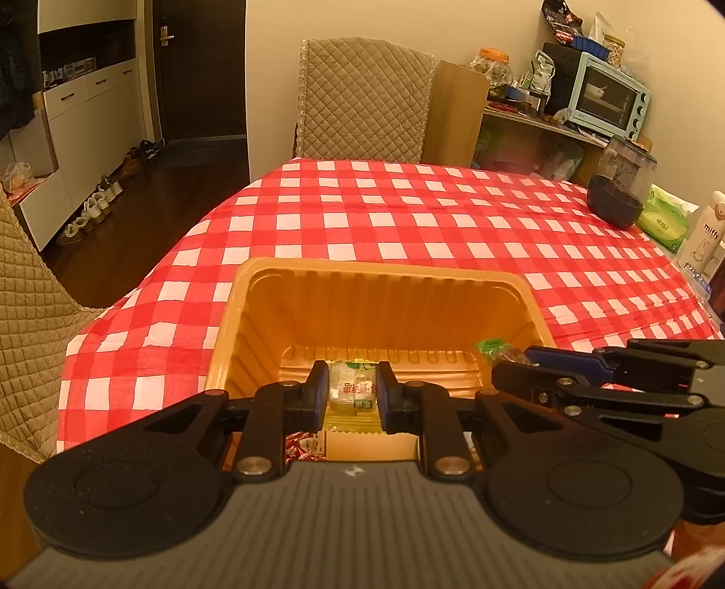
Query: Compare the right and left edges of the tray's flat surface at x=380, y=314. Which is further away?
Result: Right
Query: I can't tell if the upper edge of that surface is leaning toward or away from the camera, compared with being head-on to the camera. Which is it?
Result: Toward
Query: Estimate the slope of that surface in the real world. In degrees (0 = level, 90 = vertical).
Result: 77°
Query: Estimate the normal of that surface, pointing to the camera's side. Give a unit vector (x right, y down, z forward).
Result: (0.07, 0.52, -0.85)
